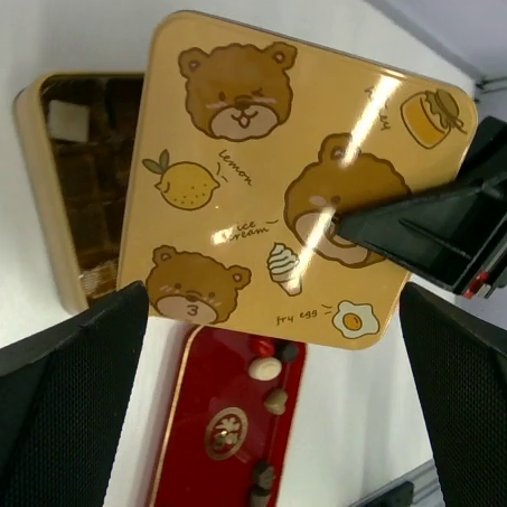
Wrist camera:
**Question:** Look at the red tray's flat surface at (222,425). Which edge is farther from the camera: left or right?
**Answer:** right

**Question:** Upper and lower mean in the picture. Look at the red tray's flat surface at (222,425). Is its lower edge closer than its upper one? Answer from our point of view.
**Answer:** no

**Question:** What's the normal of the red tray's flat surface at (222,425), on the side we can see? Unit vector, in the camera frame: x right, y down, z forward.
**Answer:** x=0.63, y=0.09, z=-0.77

